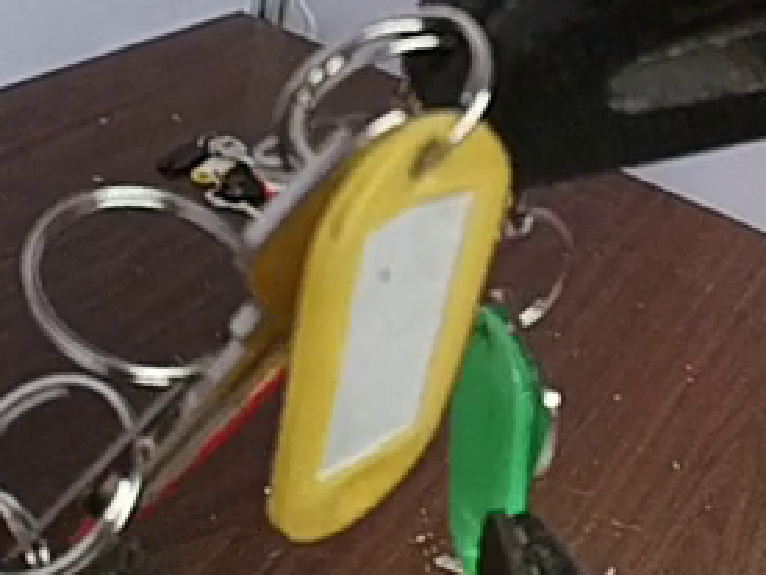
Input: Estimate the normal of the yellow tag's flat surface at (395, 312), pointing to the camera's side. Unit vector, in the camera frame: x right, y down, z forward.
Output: x=0.67, y=0.47, z=-0.58
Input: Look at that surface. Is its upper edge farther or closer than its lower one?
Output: Closer
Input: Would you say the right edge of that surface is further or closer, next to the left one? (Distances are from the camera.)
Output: Further
